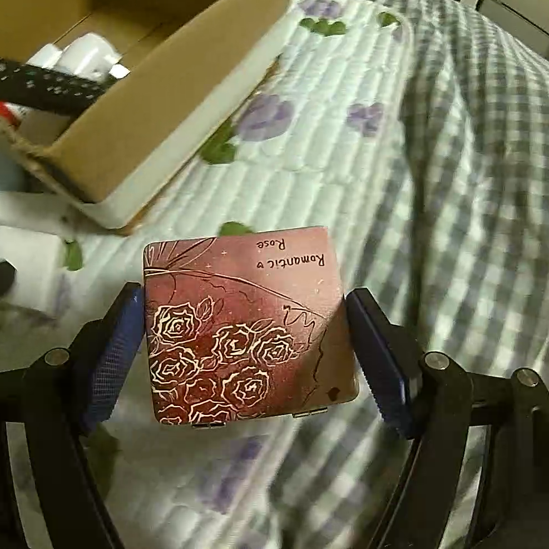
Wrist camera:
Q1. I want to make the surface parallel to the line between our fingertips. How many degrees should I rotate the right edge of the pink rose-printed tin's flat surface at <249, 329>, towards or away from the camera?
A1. Turn it away from the camera by 1°.

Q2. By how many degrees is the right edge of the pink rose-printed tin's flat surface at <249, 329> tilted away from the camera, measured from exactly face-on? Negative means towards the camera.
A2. 0

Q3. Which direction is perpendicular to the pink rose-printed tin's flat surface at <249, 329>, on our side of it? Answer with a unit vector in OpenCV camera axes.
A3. (0.07, -0.27, -0.96)

